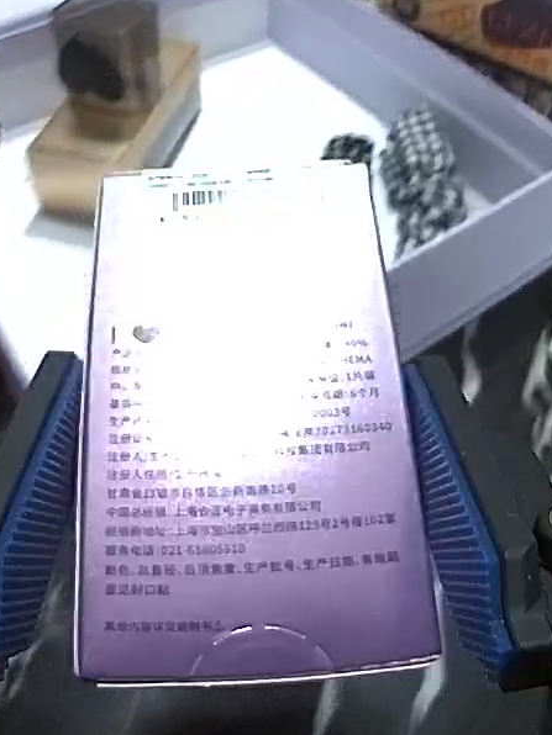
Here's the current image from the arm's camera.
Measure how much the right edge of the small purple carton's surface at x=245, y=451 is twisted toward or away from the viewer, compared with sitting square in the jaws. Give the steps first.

Normal (right, down, forward): (0.03, -0.45, -0.89)
Line between the fingertips: (1.00, 0.00, 0.04)
Result: 0°

